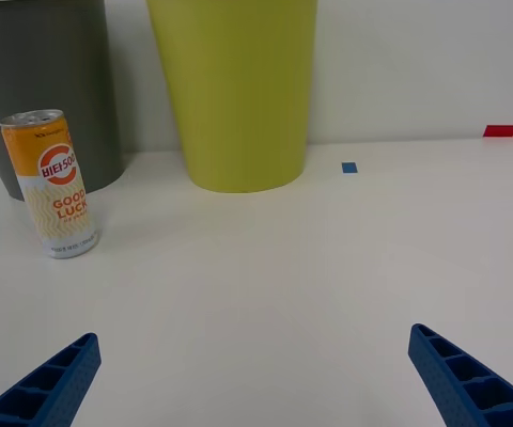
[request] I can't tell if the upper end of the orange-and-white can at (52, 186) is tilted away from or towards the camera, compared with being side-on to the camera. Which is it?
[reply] Towards the camera.
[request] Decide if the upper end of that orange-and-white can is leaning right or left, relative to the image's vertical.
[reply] Left.
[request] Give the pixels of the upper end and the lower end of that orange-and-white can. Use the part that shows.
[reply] (30, 111) and (73, 256)
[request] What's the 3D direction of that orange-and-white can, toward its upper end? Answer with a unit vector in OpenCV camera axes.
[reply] x=-0.05, y=-0.89, z=-0.45
